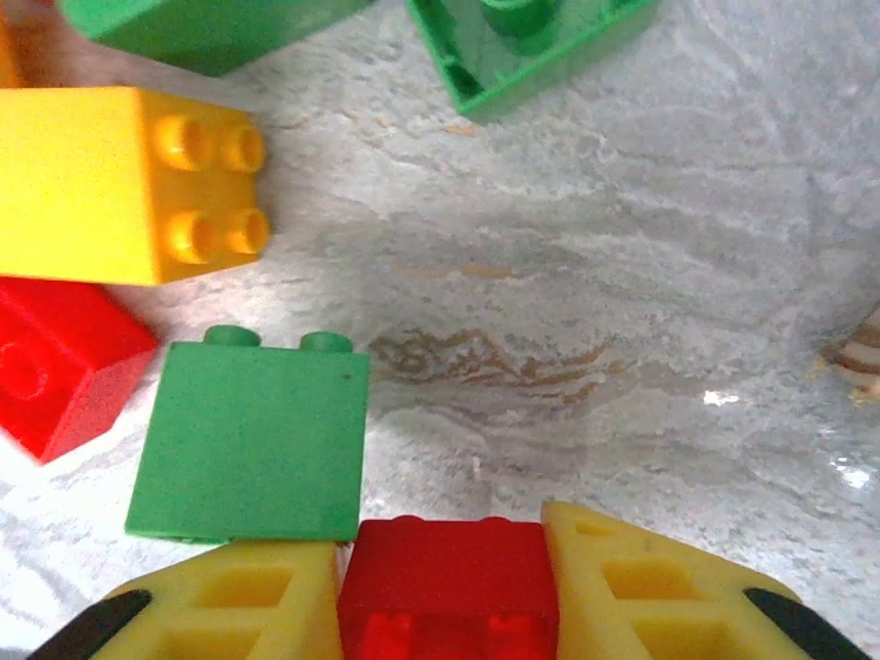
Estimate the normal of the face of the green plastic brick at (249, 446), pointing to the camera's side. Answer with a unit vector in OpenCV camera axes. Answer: x=0.13, y=-0.33, z=-0.93
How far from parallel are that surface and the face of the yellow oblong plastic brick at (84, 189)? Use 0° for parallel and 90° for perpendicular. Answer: 39 deg
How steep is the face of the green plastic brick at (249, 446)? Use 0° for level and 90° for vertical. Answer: 41 deg
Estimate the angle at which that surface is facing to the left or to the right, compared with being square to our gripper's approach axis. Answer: 12 deg right
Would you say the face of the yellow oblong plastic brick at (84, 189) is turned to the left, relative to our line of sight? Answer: Yes
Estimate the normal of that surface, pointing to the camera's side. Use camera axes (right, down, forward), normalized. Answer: x=-0.22, y=0.24, z=-0.94
